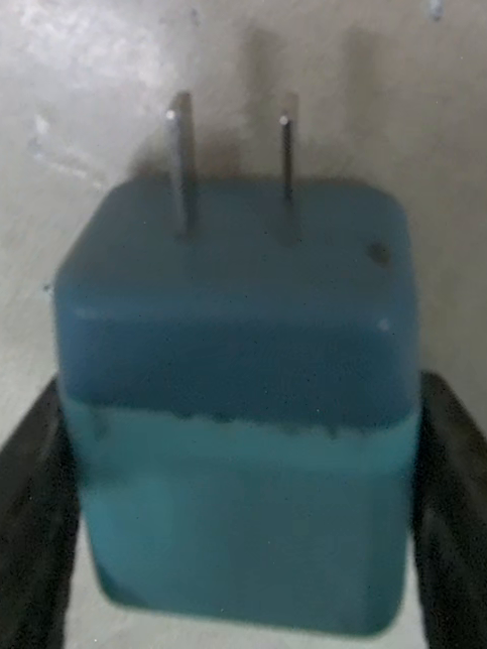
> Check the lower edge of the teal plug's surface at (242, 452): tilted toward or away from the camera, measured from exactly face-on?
away from the camera
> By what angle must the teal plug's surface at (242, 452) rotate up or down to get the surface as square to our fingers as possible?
turn it down by 13 deg
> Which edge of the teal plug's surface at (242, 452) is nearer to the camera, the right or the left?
the right edge
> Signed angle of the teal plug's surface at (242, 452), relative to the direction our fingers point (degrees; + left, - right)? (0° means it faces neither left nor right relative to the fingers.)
8
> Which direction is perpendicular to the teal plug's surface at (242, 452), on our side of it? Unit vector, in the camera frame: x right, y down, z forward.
[-0.13, 0.57, -0.81]
